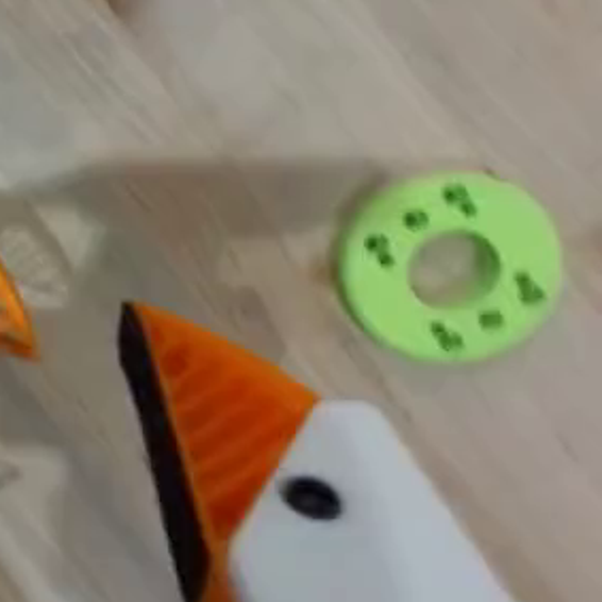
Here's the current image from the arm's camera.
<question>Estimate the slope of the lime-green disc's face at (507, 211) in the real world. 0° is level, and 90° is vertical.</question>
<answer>0°</answer>
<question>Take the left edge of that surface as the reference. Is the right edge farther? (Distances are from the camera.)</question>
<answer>yes</answer>
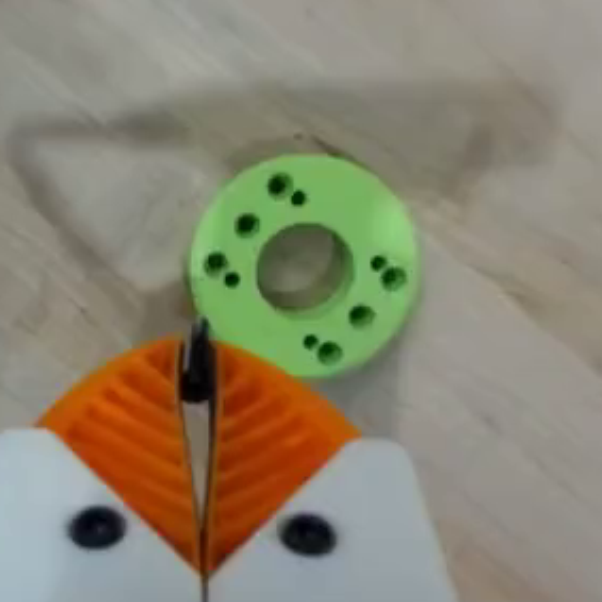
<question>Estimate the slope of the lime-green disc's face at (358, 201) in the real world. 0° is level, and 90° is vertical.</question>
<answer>0°</answer>
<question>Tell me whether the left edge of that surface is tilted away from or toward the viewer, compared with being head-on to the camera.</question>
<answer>toward</answer>
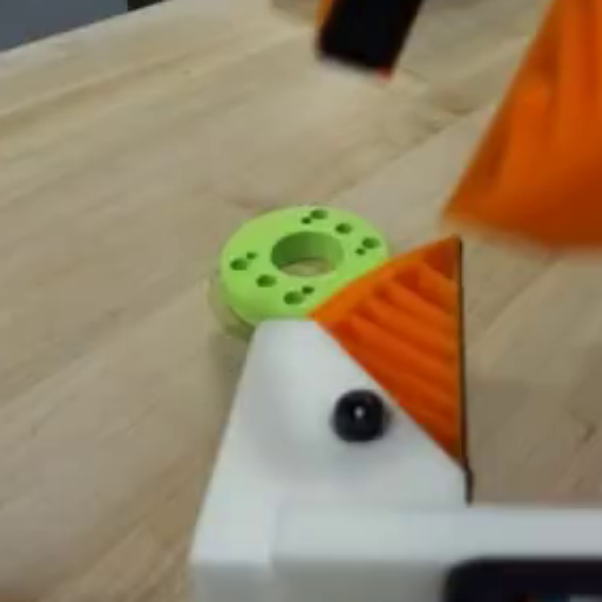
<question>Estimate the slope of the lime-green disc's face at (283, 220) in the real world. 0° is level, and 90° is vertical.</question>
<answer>1°</answer>
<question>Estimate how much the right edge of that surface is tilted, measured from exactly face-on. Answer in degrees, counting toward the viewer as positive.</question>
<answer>6</answer>
